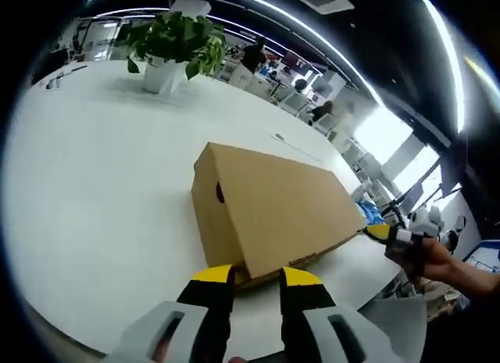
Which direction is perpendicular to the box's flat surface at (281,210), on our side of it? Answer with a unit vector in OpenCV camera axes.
(0.48, -0.62, -0.62)

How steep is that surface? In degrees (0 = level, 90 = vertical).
3 deg

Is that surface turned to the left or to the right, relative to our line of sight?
right

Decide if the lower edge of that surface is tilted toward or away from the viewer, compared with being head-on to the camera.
toward

